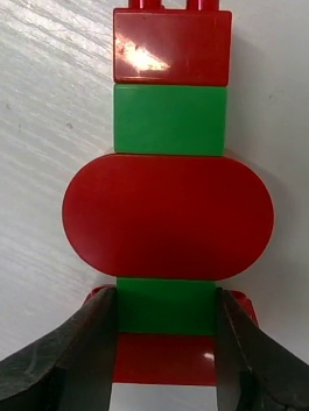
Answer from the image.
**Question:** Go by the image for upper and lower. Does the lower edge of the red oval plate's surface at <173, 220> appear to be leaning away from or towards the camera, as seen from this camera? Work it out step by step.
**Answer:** Normal (right, down, forward): [-0.09, 0.22, -0.97]
Result: Away from the camera.

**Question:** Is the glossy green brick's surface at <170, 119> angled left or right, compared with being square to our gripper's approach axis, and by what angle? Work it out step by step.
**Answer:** Normal (right, down, forward): [-0.08, 0.21, -0.97]
Fingers: [0.05, -0.71, 0.70]
Result: 1 degree left.

